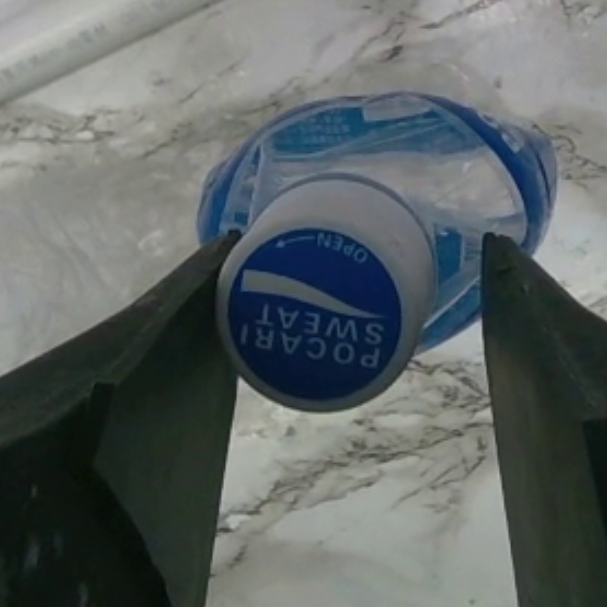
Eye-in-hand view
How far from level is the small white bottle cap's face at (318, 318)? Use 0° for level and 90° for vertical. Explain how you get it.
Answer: Normal (right, down, forward): x=-0.08, y=0.28, z=-0.96
Up: x=-0.12, y=0.31, z=-0.94
Result: 3 degrees
